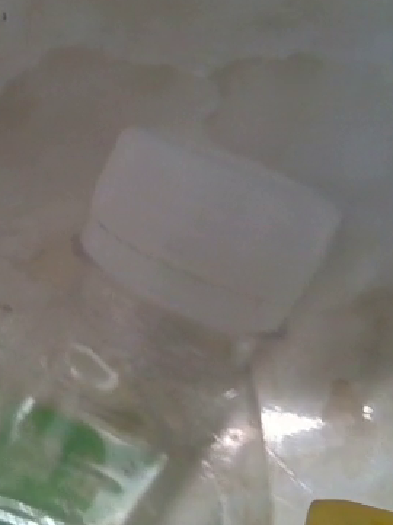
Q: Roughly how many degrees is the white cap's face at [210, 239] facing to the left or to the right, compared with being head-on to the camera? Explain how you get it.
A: Normal (right, down, forward): (0.00, 0.23, -0.97)
Result: right by 1 deg
